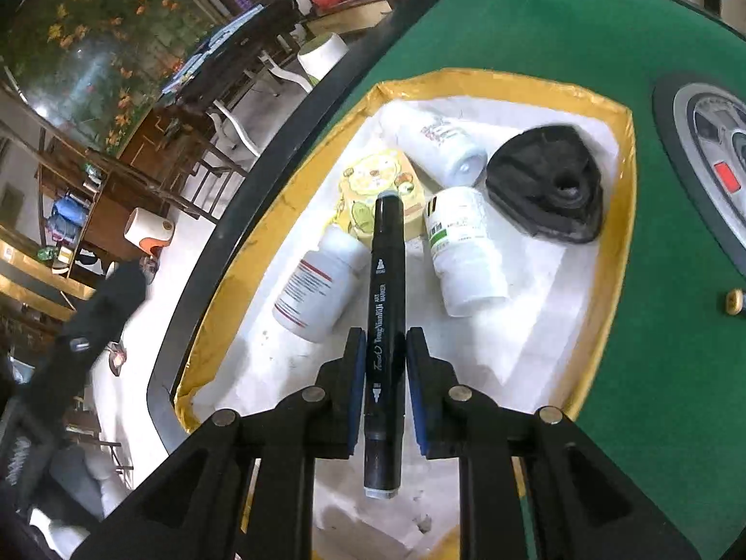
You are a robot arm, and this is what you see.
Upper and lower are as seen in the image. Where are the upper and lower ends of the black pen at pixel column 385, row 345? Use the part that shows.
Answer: column 388, row 190 and column 382, row 498
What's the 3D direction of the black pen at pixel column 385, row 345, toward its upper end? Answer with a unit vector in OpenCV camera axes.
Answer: [0.04, -0.91, 0.42]
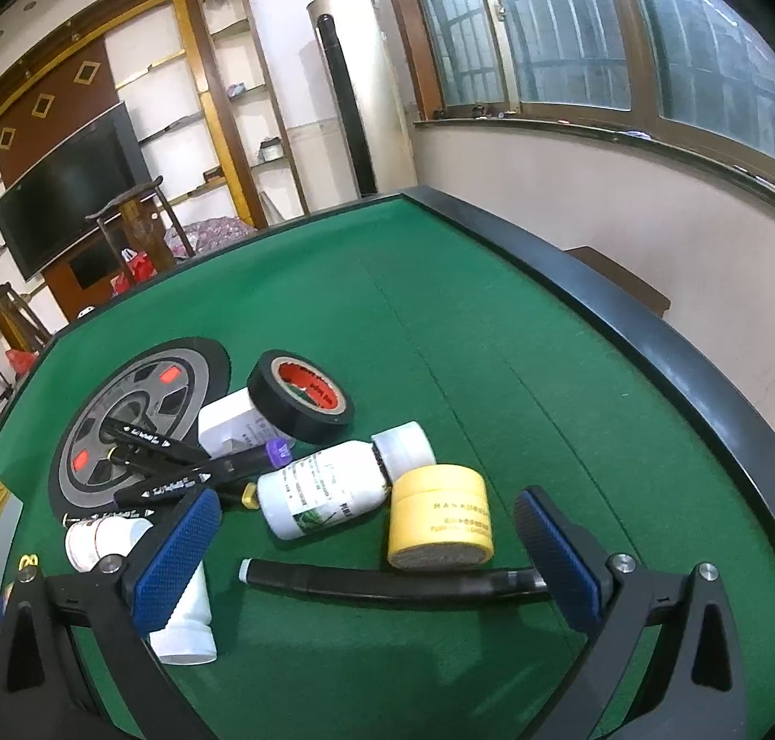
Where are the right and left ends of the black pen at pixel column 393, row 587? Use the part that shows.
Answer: column 547, row 581 and column 239, row 568
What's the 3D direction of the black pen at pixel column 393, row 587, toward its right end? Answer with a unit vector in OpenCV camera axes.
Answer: [0.98, -0.07, -0.17]
